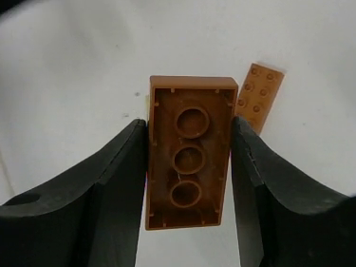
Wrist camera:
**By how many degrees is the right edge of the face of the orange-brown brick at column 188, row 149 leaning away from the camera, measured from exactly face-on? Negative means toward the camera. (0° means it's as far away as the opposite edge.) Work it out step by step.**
Normal (right, down, forward): (0.12, 0.38, -0.92)
Result: 9

